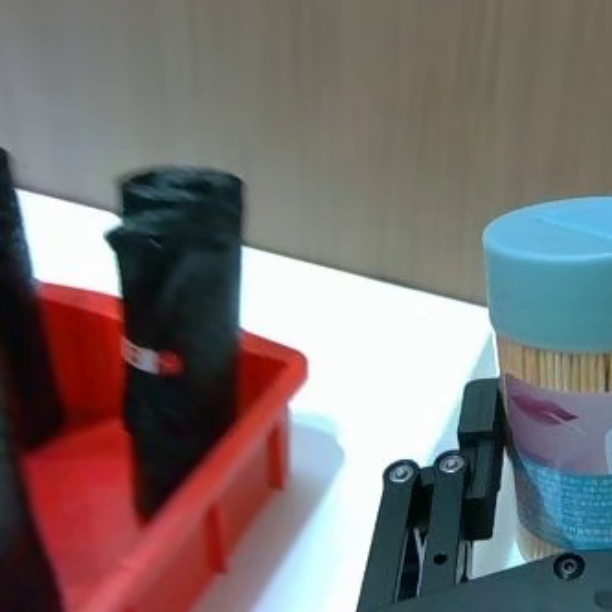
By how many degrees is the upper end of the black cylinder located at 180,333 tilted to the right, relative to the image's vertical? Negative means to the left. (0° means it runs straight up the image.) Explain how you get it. Ends: upper 183,168; lower 177,512
Result: 1
